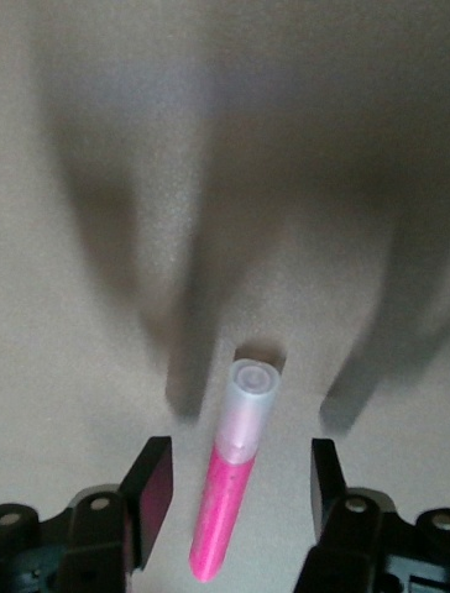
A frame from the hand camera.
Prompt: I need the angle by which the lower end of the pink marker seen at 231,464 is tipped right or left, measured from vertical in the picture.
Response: Left by 15 degrees.

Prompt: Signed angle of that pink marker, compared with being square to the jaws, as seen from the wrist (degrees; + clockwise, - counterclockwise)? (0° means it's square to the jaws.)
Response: 15

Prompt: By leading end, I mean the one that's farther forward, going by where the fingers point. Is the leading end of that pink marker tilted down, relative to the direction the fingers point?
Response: Yep.

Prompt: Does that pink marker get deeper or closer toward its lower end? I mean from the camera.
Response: Deeper.

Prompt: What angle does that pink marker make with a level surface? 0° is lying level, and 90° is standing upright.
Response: 2 degrees.

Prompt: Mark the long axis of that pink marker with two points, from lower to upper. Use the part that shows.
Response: 200,581 and 258,361

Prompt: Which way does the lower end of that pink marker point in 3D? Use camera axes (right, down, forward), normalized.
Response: x=-0.15, y=0.79, z=0.59

